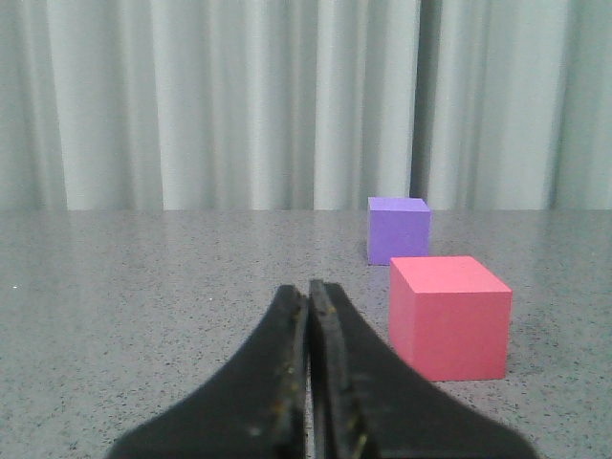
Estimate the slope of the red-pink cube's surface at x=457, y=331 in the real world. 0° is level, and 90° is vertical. 89 degrees
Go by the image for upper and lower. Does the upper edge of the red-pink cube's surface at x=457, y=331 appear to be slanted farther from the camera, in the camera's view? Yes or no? no
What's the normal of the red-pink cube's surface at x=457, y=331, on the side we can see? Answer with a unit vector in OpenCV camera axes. x=0.04, y=0.30, z=-0.95
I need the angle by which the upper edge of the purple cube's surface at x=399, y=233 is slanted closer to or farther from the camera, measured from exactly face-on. closer to the camera by 18 degrees
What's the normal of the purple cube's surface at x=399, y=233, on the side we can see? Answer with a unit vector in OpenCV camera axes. x=-0.08, y=0.30, z=-0.95
